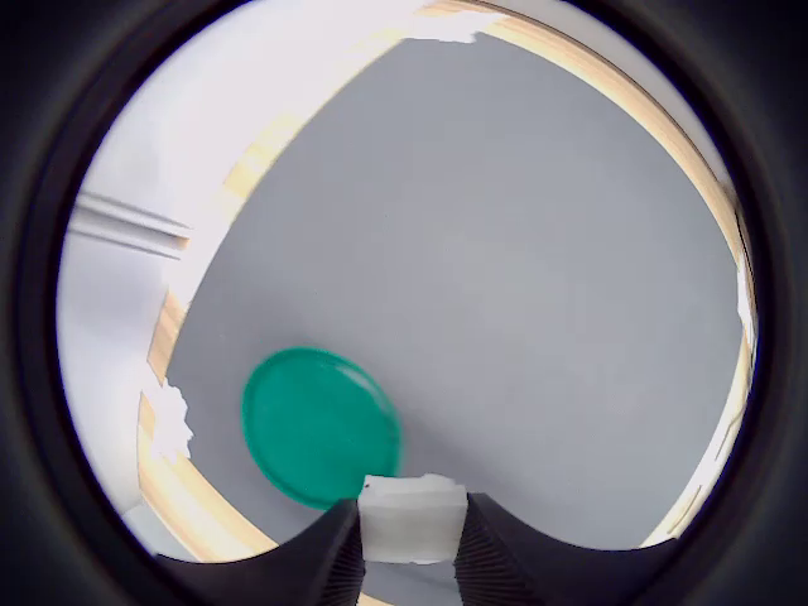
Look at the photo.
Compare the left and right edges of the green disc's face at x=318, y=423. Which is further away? Left
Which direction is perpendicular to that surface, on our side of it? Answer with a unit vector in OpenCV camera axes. x=-0.13, y=-0.11, z=-0.99
